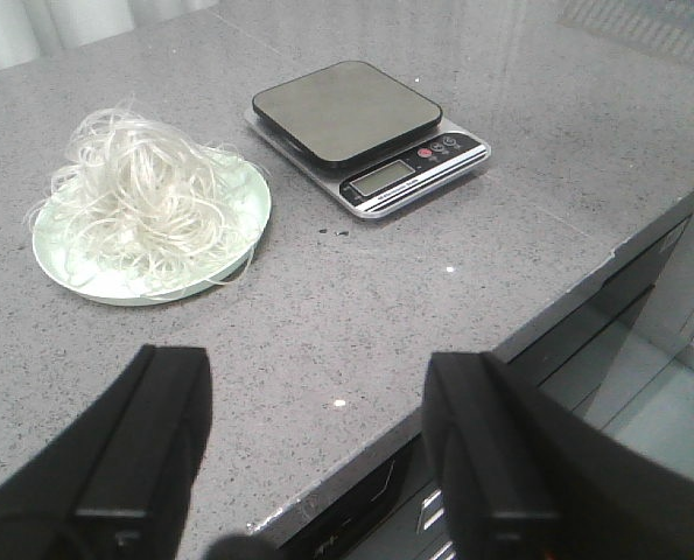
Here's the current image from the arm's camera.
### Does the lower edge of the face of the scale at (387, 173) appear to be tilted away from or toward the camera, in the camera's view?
Toward the camera

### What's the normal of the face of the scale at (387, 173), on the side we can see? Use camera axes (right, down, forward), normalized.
x=0.06, y=-0.61, z=-0.79

